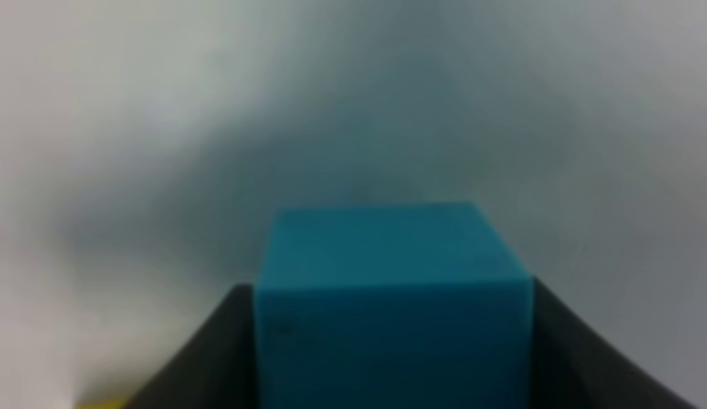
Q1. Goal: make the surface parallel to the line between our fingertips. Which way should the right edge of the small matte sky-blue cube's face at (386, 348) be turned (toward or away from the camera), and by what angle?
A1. Turn it 2 degrees toward the camera.

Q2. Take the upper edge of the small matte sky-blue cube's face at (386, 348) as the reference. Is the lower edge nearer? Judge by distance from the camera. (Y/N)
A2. N

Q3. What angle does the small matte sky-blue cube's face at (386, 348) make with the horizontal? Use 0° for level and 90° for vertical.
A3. 7 degrees.

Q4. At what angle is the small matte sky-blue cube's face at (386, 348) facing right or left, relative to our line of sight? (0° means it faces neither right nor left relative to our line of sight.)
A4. 7 degrees right.

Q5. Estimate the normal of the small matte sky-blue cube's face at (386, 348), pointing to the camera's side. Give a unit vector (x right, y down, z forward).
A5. x=0.06, y=0.16, z=-0.99

